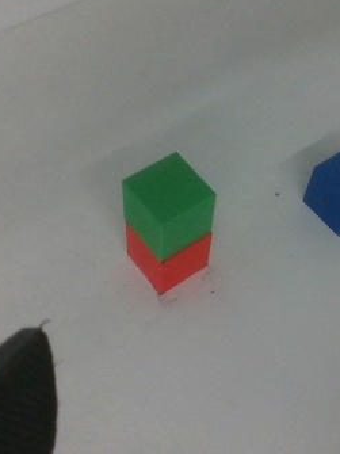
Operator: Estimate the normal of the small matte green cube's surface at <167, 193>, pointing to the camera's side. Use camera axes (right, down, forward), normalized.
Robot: (0.03, -0.56, -0.83)
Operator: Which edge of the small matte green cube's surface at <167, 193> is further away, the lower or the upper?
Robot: Upper.
